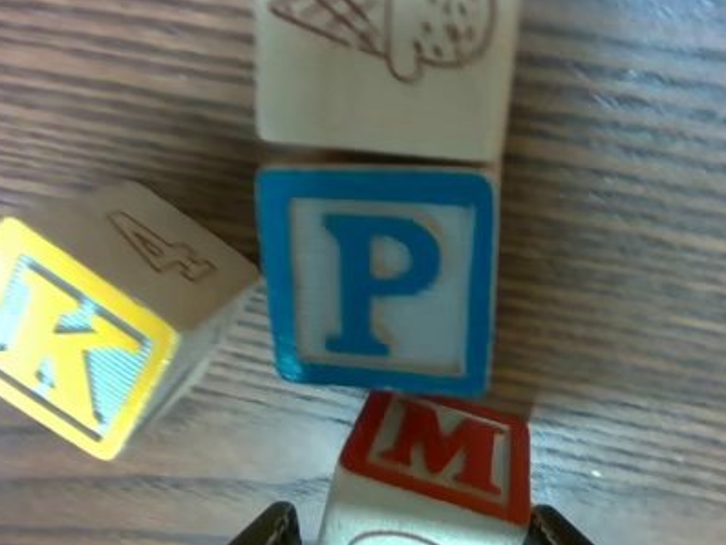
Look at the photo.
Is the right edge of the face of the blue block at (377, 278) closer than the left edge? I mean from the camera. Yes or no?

yes

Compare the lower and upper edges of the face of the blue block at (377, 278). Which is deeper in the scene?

lower

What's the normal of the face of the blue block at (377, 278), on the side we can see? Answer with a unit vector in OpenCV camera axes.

x=-0.22, y=0.30, z=-0.93

